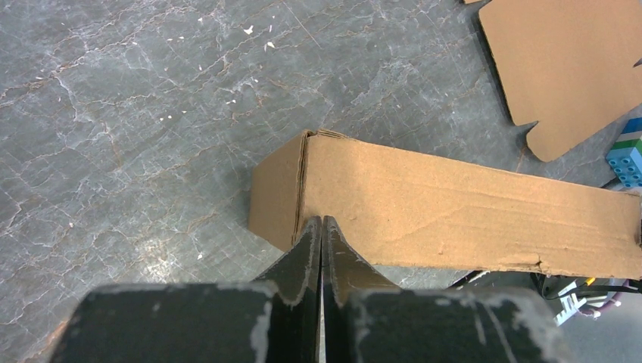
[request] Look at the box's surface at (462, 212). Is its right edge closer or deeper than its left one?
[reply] deeper
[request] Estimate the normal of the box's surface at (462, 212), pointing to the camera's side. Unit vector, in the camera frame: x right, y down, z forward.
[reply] x=0.31, y=-0.13, z=-0.94
